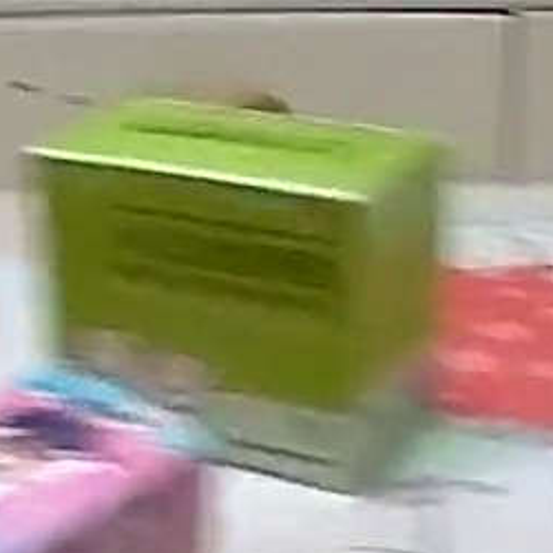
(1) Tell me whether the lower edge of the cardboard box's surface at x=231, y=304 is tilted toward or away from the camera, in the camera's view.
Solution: away
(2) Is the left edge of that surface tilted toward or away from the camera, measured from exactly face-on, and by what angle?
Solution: away by 28 degrees
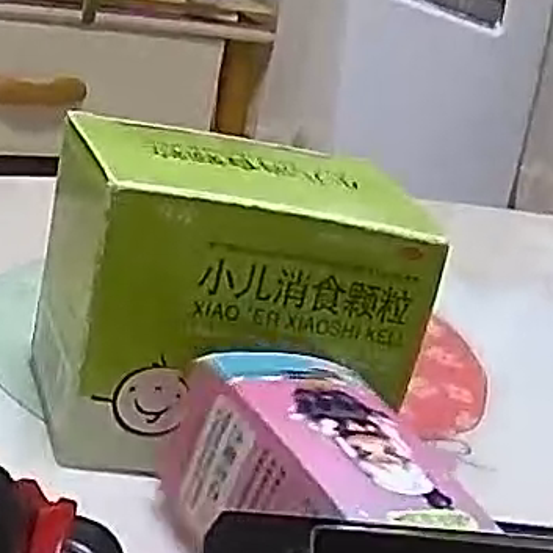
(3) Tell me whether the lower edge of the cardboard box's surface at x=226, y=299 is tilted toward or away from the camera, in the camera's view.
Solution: away
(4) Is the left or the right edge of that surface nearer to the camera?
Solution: left
